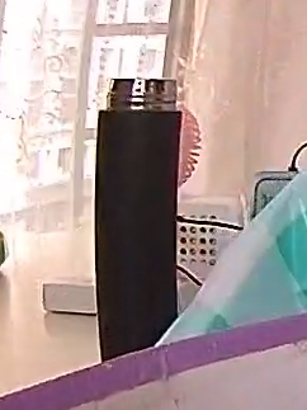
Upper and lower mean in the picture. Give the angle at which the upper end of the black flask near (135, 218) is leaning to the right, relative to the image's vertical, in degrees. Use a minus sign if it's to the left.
1
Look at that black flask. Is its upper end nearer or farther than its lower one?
nearer
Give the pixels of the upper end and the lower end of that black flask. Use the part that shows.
(145, 78) and (138, 359)
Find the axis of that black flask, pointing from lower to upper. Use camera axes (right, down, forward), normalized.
[0.02, -0.99, -0.13]
